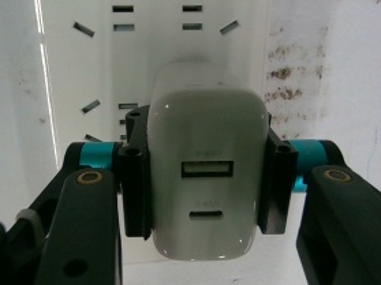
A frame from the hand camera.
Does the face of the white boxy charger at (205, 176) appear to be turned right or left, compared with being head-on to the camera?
Right.
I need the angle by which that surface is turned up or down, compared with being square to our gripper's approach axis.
2 degrees down.
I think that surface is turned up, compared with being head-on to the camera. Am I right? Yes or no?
No.
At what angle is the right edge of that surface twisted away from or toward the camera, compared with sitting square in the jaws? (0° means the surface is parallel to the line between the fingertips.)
4 degrees away from the camera.
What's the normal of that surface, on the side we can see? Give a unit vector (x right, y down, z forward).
x=0.15, y=0.37, z=-0.92
